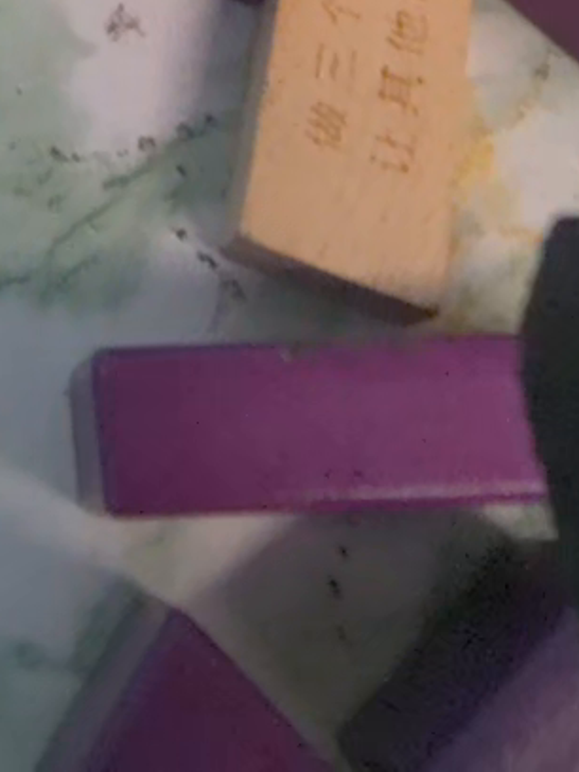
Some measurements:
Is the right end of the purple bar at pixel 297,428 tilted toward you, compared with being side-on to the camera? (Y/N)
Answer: N
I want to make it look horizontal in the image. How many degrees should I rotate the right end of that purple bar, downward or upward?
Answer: Turn it 1 degree down
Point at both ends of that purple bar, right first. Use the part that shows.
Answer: 538,424 and 74,432
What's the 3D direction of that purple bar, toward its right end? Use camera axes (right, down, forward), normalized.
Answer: (0.96, -0.09, 0.25)
